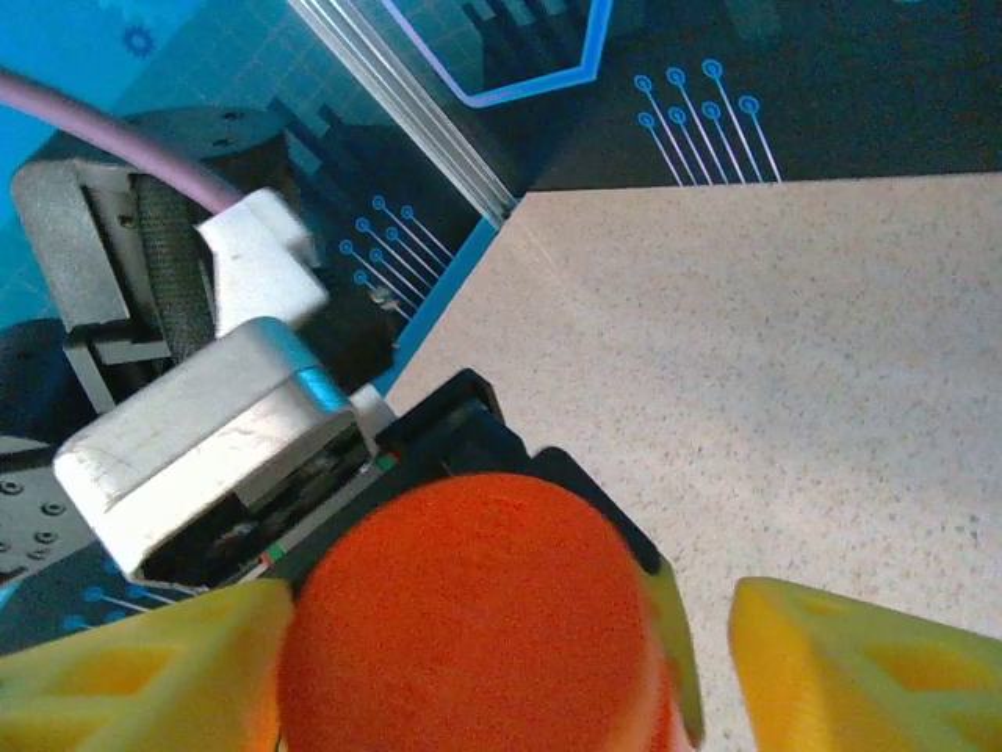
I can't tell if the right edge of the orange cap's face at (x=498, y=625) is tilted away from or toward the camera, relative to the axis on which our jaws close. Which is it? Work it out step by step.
Normal (right, down, forward): [-0.16, -0.73, -0.66]
Line between the fingertips: [1.00, -0.01, -0.01]
Result: toward the camera

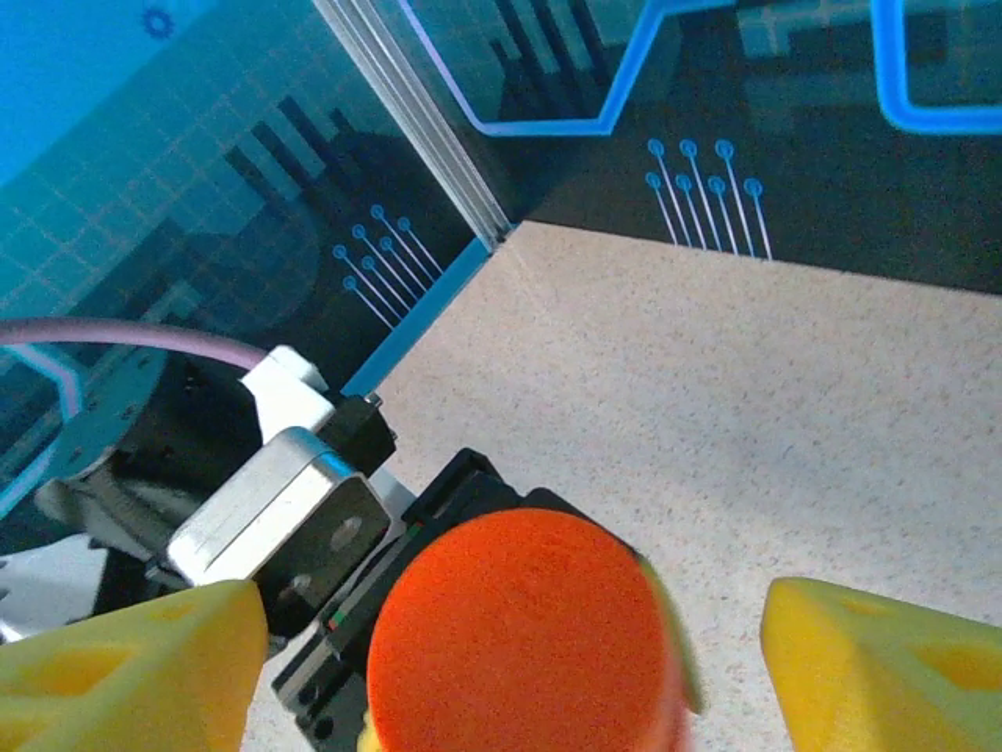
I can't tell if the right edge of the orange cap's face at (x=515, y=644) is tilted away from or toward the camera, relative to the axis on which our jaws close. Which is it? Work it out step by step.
Normal (right, down, forward): [-0.19, -0.65, -0.73]
Line between the fingertips: [1.00, -0.01, -0.01]
Result: toward the camera

